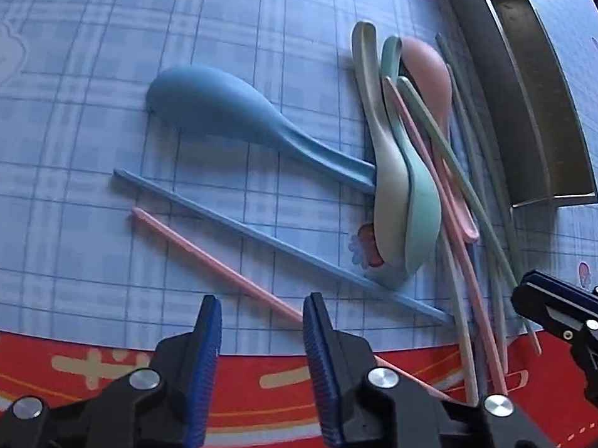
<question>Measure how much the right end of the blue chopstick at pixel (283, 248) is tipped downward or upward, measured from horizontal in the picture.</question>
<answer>24 deg downward.</answer>
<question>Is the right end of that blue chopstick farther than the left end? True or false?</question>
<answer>True.</answer>
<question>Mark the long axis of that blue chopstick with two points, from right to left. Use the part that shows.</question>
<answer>(452, 322) and (115, 169)</answer>
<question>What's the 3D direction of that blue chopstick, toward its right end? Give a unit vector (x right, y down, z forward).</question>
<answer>x=0.87, y=0.41, z=0.27</answer>
